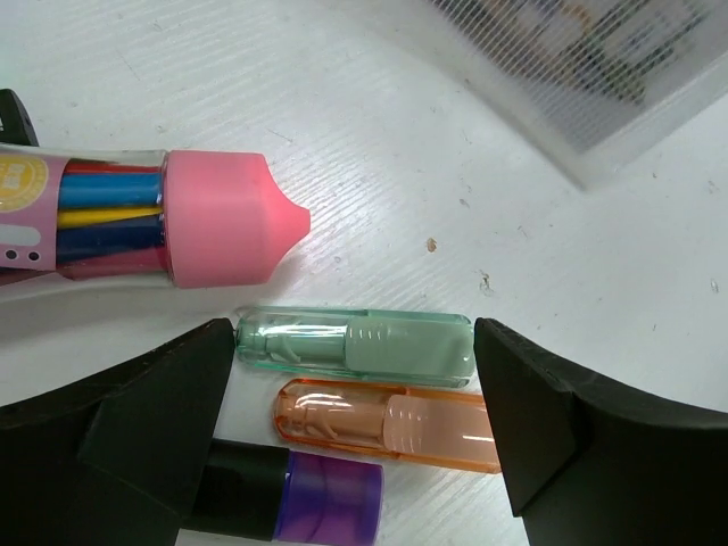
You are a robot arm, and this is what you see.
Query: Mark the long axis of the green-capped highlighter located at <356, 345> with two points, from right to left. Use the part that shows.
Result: <475, 358> and <236, 332>
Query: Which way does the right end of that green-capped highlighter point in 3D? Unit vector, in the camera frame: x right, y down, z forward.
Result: (0.99, 0.12, 0.05)
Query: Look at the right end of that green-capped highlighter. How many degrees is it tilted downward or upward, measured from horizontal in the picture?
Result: 6 deg downward
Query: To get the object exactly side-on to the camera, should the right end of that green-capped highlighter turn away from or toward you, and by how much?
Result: turn it 3 deg toward me
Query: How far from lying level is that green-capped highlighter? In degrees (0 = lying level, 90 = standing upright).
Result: 8 deg
